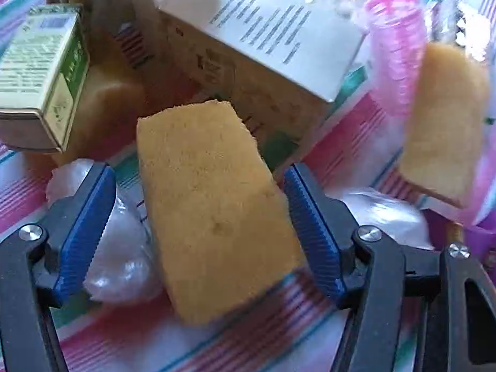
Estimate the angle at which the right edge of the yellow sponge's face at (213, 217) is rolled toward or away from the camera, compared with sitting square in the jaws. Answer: 3 deg toward
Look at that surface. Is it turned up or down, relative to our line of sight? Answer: up
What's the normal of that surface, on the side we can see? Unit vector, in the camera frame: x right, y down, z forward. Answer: (0.10, -0.25, -0.96)
